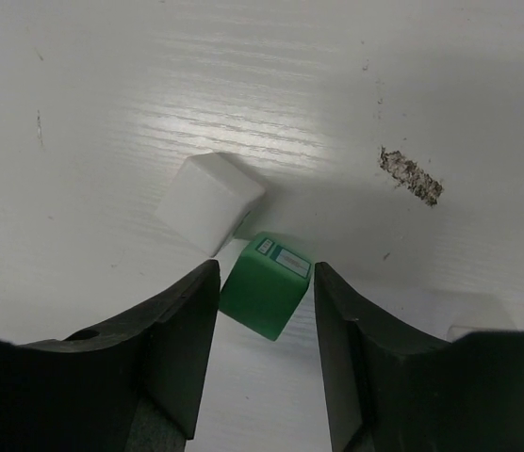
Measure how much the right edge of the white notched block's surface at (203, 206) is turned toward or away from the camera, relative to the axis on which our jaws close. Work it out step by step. Normal (right, down, forward): x=-0.20, y=0.24, z=-0.95
Line between the fingertips: x=1.00, y=0.00, z=-0.06
Result: 9° toward.
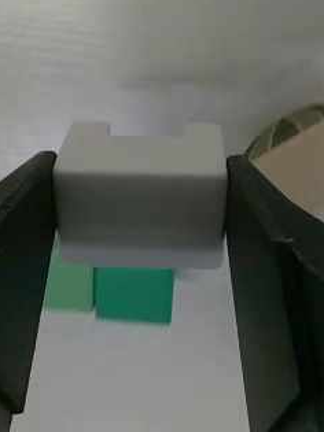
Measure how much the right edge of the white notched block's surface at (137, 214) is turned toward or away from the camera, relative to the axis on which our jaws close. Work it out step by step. Normal (right, down, forward): x=-0.04, y=0.57, z=-0.82
Line between the fingertips: x=1.00, y=0.00, z=-0.01
Result: 2° toward.
